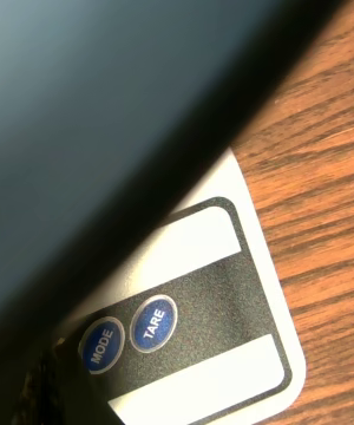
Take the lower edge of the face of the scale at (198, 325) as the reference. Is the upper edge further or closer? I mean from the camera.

Closer.

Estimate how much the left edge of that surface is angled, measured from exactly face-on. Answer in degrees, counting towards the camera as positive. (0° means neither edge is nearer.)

23

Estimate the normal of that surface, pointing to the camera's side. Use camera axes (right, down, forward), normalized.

[0.34, 0.11, -0.93]

